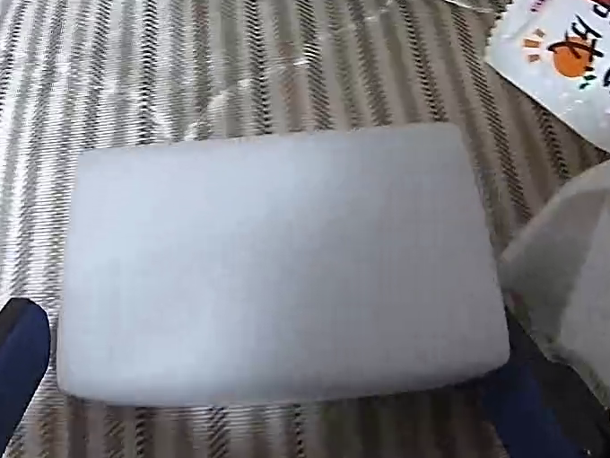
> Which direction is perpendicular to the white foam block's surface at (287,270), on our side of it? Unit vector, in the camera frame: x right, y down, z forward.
x=-0.01, y=-0.34, z=-0.94
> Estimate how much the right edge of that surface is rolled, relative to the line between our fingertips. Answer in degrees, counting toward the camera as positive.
6
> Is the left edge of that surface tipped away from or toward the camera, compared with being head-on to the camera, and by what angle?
2° away from the camera
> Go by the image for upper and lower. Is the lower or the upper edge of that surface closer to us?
the lower edge
